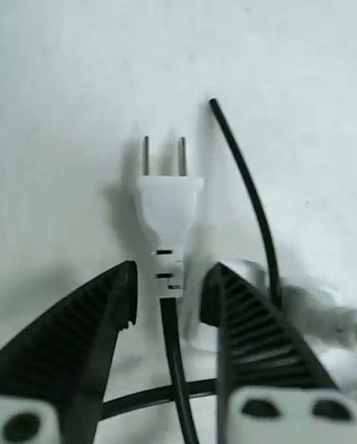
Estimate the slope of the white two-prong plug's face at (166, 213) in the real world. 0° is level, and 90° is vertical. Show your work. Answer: Normal (right, down, forward): x=0.14, y=-0.08, z=-0.99
Up: x=0.22, y=-0.02, z=-0.98
Result: 6°.
